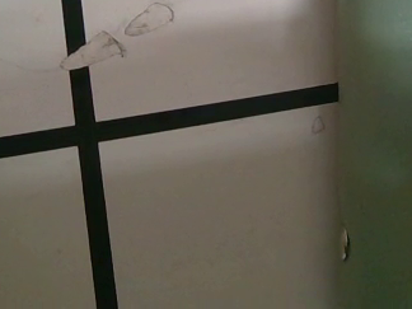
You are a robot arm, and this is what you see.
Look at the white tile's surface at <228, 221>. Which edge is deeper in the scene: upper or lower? the lower edge
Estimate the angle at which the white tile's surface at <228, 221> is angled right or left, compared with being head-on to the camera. right by 13°
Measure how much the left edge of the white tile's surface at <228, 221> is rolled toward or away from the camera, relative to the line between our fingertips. toward the camera by 11°
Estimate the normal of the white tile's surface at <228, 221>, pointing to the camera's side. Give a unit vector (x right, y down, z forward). (0.17, 0.13, -0.98)
